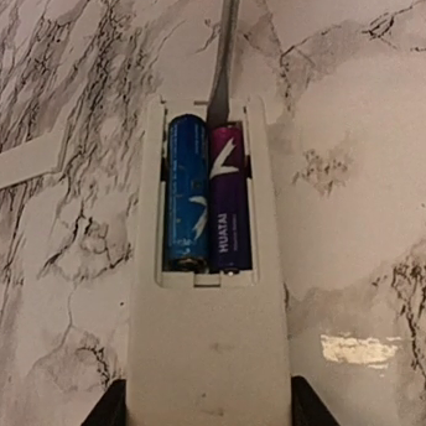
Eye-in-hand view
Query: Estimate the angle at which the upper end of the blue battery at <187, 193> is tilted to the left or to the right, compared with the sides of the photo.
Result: right by 1°
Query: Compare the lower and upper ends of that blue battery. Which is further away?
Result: upper
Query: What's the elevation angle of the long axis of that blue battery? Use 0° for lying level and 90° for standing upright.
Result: 2°
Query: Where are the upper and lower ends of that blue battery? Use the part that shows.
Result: <188, 114> and <186, 271>
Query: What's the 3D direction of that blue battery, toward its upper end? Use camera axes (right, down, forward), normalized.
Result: (-0.02, -0.89, 0.46)
